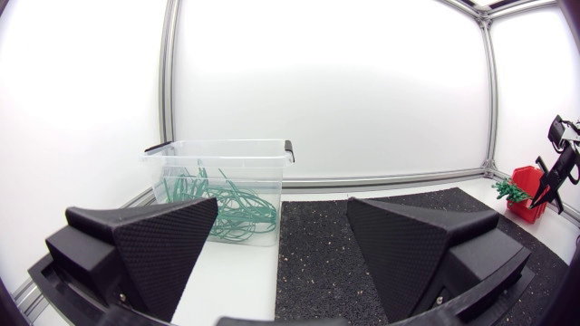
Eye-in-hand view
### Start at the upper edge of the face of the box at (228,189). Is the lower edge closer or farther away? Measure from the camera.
Farther away

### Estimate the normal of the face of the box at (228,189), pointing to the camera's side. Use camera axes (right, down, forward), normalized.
(-0.01, 0.33, -0.94)

